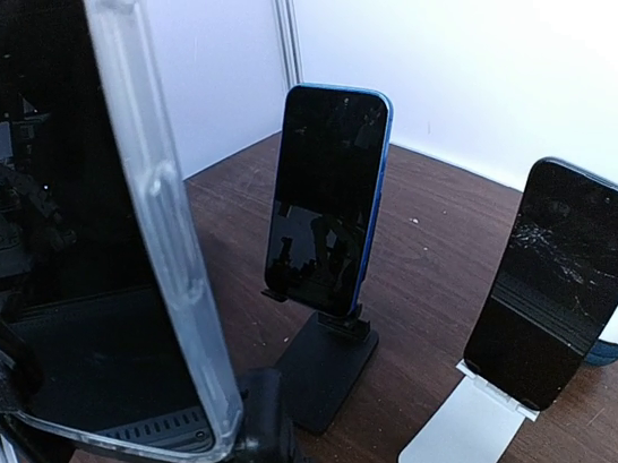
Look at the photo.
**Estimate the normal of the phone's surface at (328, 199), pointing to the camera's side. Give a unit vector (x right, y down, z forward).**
x=-0.52, y=0.20, z=-0.83

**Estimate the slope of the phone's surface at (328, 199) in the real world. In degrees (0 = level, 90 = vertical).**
67°

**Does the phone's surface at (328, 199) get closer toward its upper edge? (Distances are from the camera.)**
yes

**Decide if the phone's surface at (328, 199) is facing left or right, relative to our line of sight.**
left

